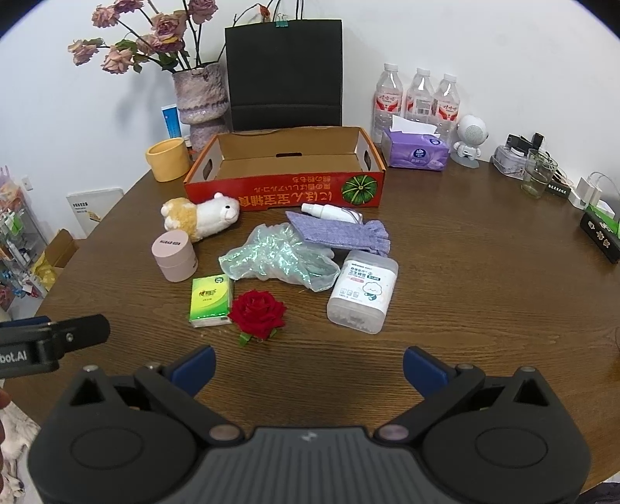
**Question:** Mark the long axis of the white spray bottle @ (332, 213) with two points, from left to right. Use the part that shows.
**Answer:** (301, 207) and (362, 219)

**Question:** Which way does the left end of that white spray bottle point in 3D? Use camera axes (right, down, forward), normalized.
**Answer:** x=-0.86, y=-0.22, z=0.46

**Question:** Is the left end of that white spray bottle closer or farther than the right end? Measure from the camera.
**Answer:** Farther.

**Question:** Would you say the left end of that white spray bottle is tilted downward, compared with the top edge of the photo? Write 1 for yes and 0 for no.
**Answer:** 0

